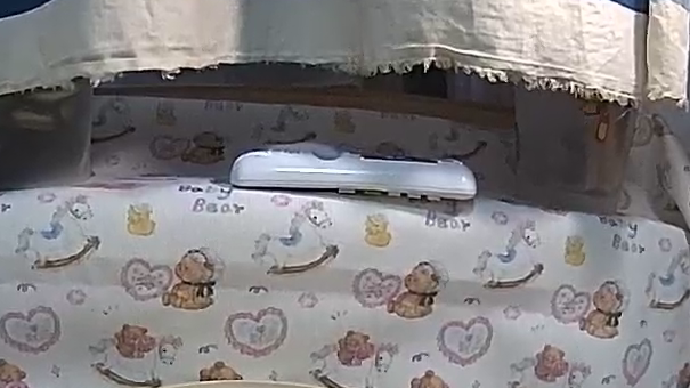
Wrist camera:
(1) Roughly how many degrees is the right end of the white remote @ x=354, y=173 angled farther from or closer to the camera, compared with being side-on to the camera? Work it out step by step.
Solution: Ends: right x=476, y=186; left x=231, y=166
Axis, left to right (right, down, forward): [1.00, 0.07, 0.00]
Result: 1° farther from the camera.
